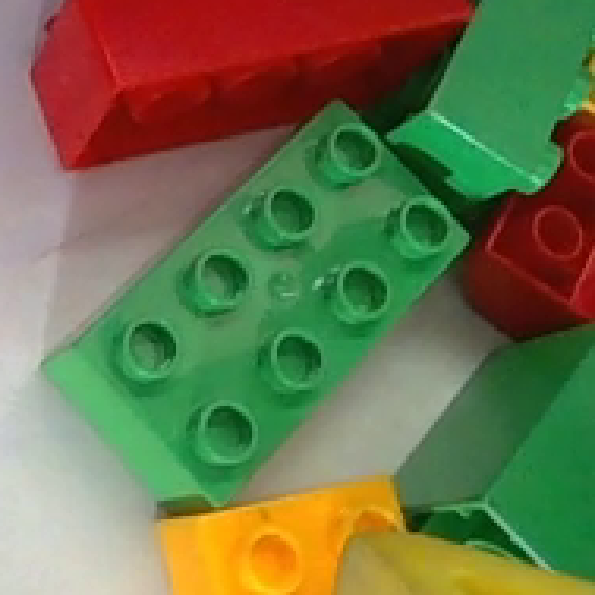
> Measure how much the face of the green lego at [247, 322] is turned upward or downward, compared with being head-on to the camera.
13° up
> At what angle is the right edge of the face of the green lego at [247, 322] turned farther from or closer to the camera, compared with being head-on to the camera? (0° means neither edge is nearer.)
24° farther
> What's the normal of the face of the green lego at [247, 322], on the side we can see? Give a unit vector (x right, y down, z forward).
[0.44, -0.22, -0.87]
